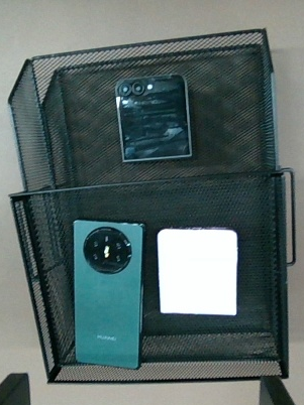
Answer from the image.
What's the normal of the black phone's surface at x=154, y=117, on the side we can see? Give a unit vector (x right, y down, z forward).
[-0.17, 0.12, -0.98]

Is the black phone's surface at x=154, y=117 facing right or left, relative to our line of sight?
left

